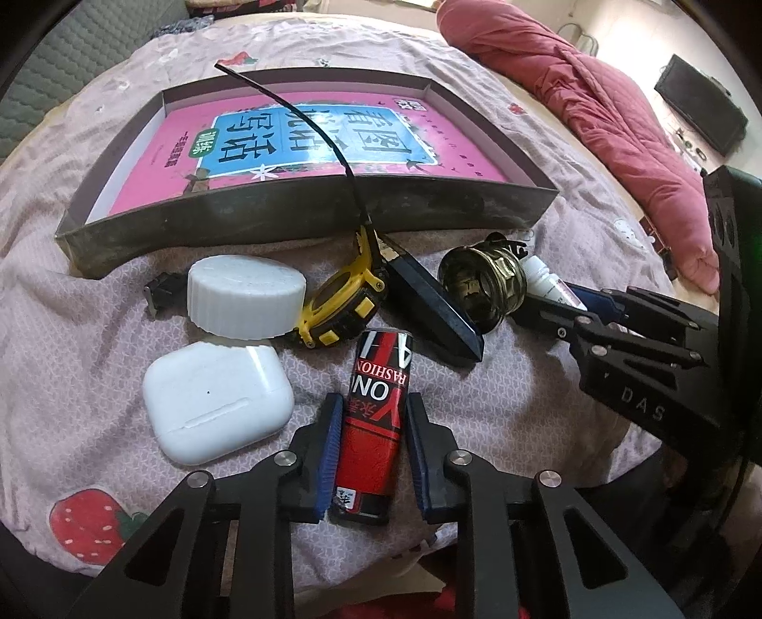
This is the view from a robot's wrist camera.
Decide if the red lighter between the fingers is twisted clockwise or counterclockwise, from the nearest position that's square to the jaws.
Clockwise
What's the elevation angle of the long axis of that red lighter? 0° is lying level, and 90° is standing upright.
3 degrees
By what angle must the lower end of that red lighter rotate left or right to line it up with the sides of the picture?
Turn it right by 8 degrees
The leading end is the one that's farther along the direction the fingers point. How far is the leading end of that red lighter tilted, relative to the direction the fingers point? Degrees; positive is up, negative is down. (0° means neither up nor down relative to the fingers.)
50
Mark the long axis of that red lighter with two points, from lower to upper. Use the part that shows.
x=359, y=522 and x=385, y=328
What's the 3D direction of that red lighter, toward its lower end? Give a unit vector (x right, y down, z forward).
(-0.12, 0.88, -0.46)
